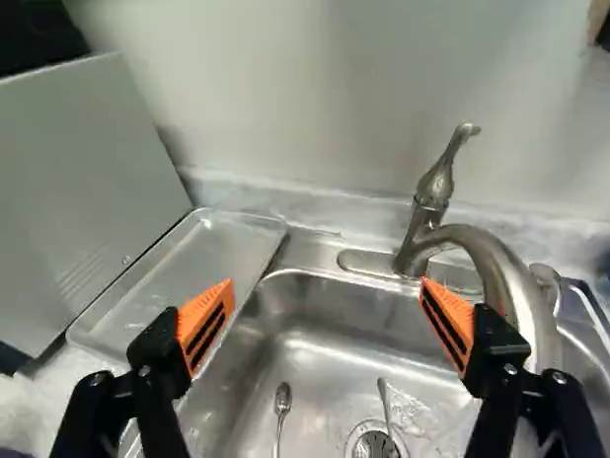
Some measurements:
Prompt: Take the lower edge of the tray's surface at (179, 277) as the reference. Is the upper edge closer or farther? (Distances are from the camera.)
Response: farther

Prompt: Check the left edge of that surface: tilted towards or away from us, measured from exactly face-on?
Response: away from us

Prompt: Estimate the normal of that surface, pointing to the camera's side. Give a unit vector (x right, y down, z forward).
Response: [-0.07, -0.75, -0.66]

